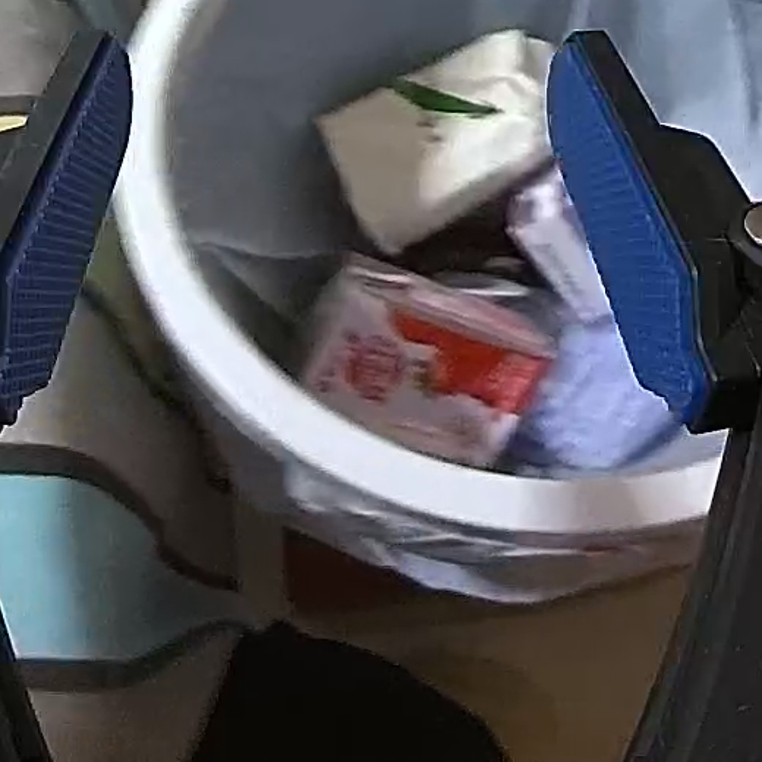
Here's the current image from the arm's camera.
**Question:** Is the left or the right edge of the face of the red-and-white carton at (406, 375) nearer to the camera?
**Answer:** The left edge.

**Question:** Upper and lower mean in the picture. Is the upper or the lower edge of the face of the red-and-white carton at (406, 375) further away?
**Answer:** The lower edge.

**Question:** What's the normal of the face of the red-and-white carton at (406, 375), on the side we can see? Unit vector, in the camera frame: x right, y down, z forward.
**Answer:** x=0.17, y=0.44, z=-0.88

